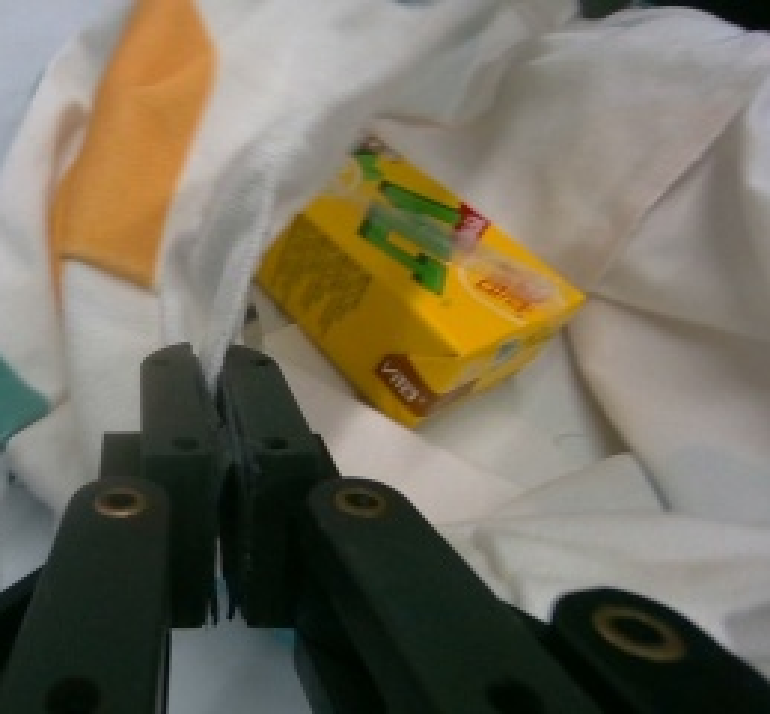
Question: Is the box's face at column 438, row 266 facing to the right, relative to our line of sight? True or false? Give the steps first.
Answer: Normal (right, down, forward): [0.41, -0.62, -0.67]
Result: True.

